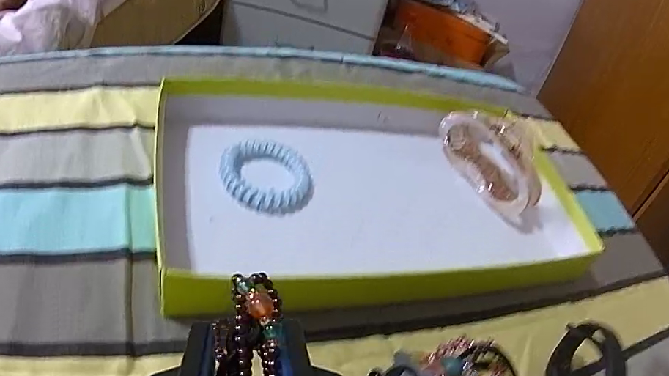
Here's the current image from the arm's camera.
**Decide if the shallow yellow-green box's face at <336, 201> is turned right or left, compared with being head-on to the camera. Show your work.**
Normal (right, down, forward): x=0.28, y=-0.70, z=-0.66
Result: Right.

